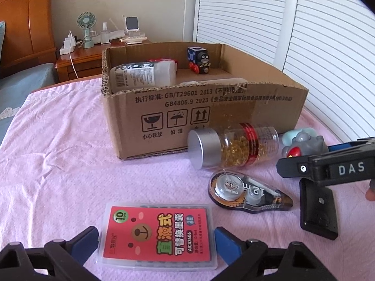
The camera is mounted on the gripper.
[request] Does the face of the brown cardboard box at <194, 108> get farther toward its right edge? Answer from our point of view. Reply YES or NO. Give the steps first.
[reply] Normal (right, down, forward): [0.35, 0.60, -0.72]
Result: YES
